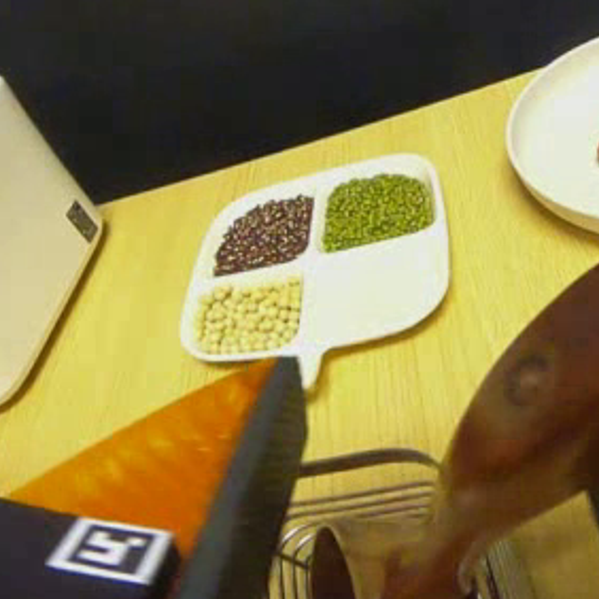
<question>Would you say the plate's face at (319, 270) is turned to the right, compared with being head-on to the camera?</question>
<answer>no</answer>
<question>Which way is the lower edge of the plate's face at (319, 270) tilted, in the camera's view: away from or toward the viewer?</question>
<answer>toward</answer>
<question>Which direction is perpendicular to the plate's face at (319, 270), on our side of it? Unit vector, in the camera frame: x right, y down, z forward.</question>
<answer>[-0.43, -0.61, -0.66]</answer>
